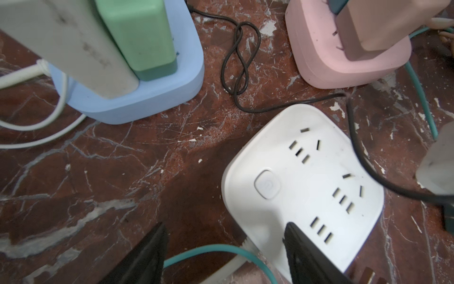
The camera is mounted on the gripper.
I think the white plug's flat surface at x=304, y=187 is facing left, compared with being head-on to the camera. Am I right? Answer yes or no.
no
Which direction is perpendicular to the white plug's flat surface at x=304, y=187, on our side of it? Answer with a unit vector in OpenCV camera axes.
(0.12, -0.18, -0.98)
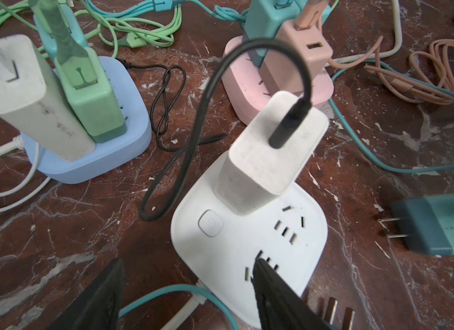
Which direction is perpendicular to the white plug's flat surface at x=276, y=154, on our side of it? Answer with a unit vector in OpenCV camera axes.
(0.17, -0.37, -0.91)
